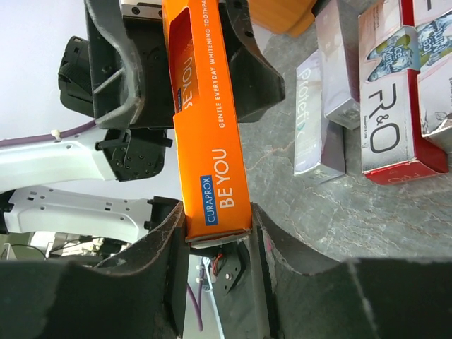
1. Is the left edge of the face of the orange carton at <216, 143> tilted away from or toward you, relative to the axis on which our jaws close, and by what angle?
Toward by 1°
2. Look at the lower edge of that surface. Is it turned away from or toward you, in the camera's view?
Toward
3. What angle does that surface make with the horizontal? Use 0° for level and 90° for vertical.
65°
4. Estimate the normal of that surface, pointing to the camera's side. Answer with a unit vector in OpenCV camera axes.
(0.02, -0.25, -0.97)
